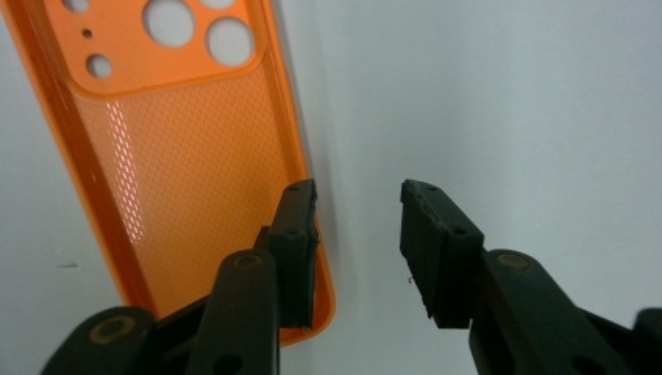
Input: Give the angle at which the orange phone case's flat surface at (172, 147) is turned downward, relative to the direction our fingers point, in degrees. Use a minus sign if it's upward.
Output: -6
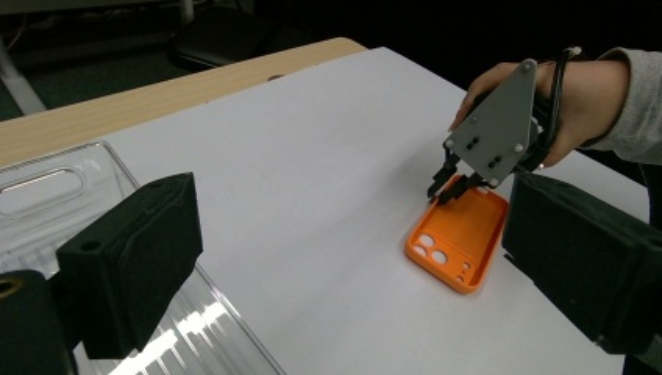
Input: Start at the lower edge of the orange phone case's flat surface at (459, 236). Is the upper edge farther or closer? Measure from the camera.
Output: farther
